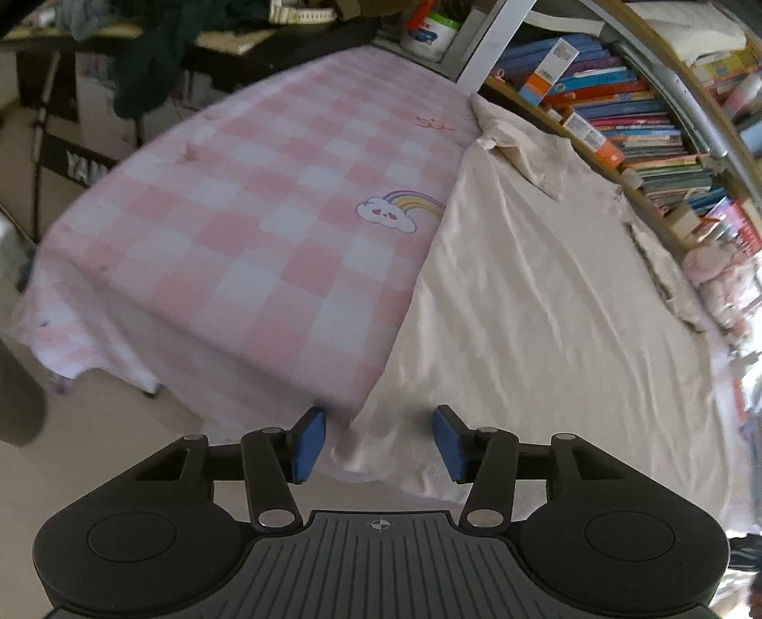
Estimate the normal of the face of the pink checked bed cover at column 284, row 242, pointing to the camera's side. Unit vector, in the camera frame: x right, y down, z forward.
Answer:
x=0.39, y=-0.53, z=-0.76
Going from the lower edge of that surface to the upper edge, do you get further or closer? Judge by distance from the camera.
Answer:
further
